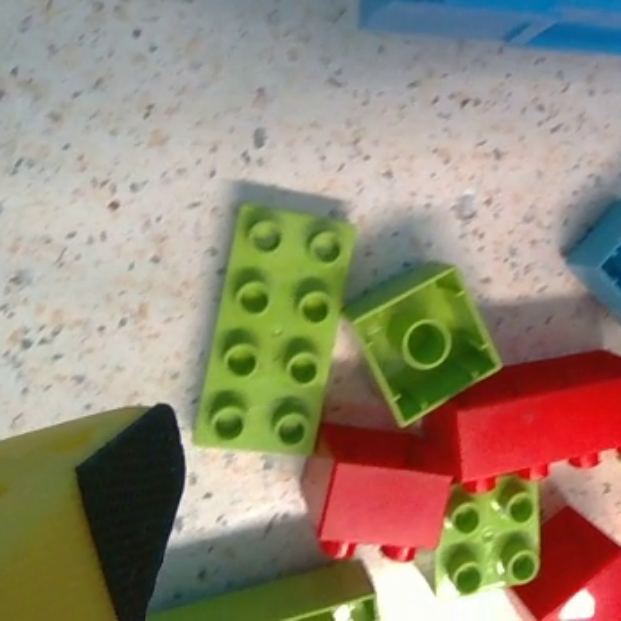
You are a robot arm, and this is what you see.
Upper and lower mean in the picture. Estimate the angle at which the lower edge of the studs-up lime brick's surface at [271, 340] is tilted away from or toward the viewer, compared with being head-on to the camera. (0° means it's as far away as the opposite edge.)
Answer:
Away by 10 degrees.
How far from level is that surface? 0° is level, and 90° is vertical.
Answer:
1 degree.
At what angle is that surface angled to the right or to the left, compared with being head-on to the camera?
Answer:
Right by 5 degrees.
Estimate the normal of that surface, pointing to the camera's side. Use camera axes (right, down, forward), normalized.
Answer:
x=0.13, y=0.14, z=-0.98
